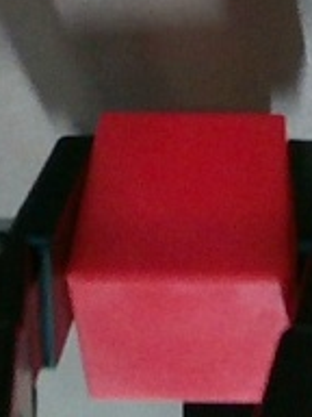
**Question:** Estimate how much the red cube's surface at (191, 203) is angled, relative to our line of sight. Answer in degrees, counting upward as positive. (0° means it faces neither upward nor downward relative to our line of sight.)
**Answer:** 39

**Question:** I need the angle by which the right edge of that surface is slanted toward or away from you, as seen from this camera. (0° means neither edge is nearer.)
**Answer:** 3° toward me

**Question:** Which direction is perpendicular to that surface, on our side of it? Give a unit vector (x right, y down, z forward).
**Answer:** (-0.07, -0.62, -0.78)

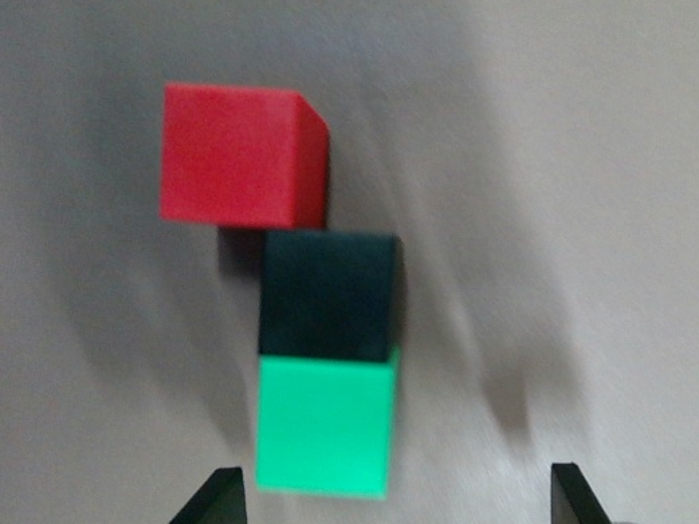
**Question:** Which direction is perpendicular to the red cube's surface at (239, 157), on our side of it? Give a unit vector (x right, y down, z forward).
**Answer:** (-0.14, 0.05, -0.99)

